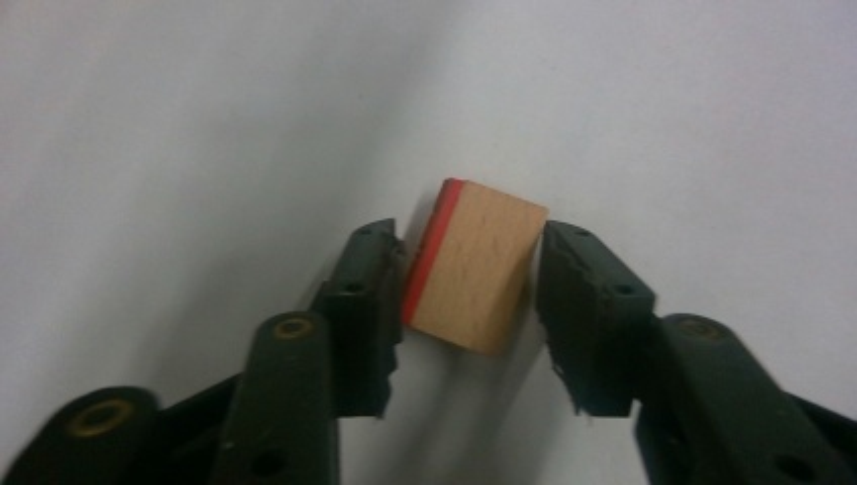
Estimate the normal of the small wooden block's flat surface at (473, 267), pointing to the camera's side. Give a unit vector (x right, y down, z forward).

x=0.05, y=-0.16, z=-0.99

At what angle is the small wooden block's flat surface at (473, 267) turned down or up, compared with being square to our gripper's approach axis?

27 deg up.

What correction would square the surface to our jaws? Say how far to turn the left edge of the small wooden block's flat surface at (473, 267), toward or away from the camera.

Turn it 3 deg away from the camera.

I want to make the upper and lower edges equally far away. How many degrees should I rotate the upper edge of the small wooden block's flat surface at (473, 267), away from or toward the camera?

Turn it 6 deg toward the camera.

